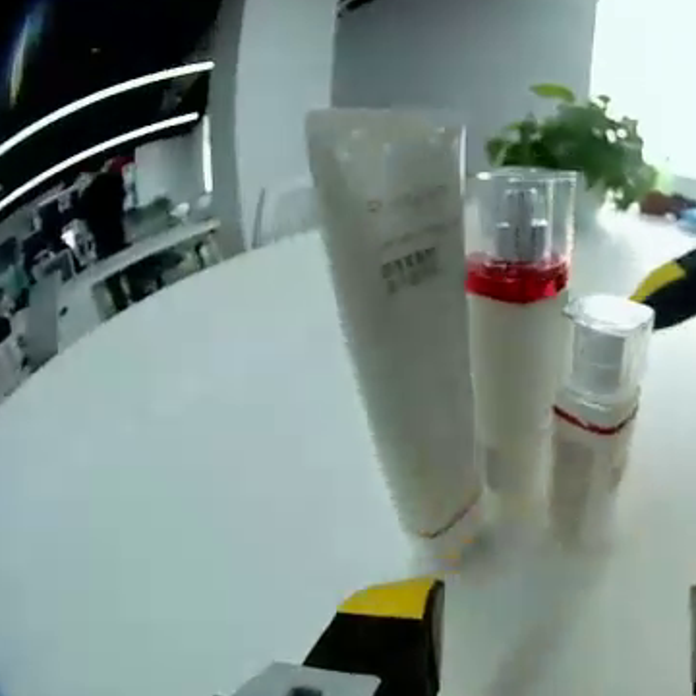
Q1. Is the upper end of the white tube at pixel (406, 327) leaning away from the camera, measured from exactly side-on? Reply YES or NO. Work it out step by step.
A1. Ends: upper (391, 96); lower (454, 555)
Axis, lower to upper (right, down, forward): (-0.22, -0.90, -0.38)
Result: NO

